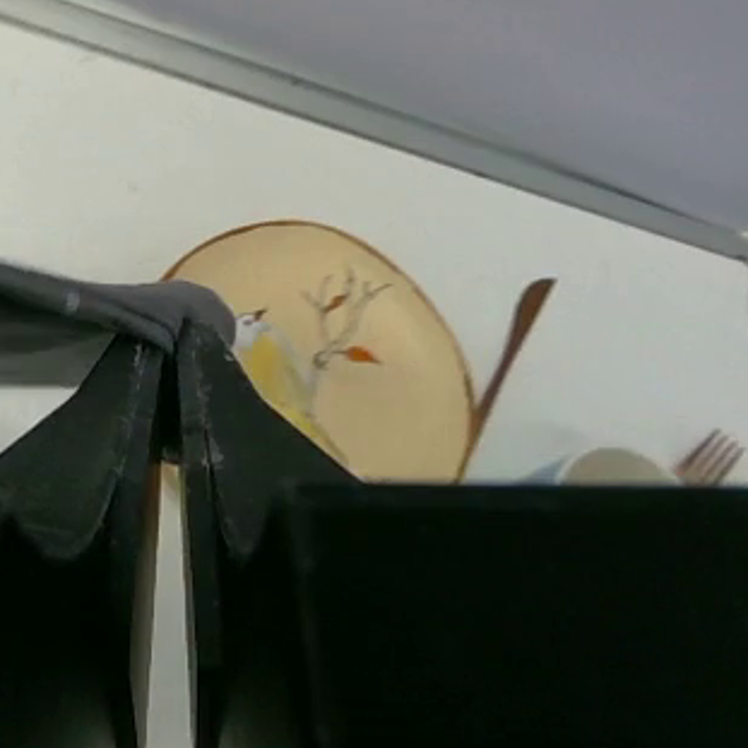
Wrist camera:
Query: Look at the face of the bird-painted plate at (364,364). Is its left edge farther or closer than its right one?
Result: closer
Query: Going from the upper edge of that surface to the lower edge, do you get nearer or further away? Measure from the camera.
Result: nearer
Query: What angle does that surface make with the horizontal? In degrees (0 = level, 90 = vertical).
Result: 1°
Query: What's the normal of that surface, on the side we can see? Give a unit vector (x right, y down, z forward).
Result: (0.39, -0.32, -0.86)
